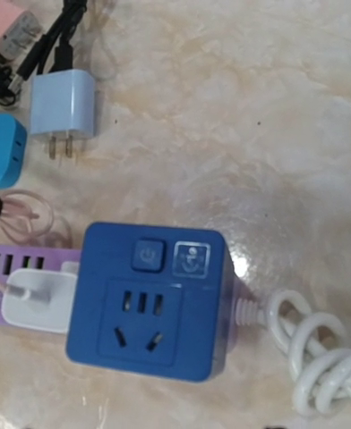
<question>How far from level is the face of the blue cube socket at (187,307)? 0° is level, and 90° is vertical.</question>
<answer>2 degrees</answer>
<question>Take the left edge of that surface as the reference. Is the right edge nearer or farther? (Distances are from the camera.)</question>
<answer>Nearer</answer>
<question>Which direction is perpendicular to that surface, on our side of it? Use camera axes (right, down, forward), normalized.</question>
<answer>[-0.19, -0.29, -0.94]</answer>
